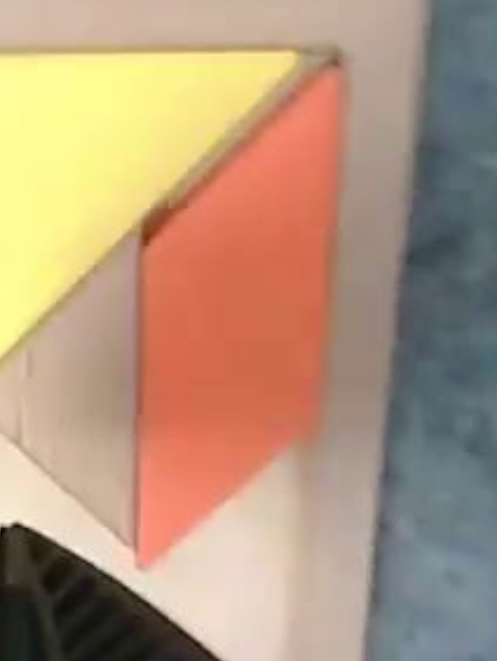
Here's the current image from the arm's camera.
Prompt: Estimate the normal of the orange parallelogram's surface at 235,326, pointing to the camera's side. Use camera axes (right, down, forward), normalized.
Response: (0.18, 0.24, -0.95)

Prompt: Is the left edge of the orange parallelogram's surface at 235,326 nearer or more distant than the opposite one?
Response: nearer

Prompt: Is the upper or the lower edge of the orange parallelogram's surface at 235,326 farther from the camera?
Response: lower

